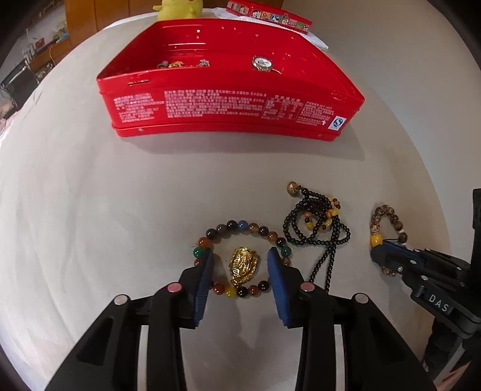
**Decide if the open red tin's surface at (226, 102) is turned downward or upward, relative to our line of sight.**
Downward.

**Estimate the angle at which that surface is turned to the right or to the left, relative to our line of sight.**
5° to the right.

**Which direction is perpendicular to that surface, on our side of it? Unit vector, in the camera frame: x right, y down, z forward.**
[0.12, 0.90, -0.43]

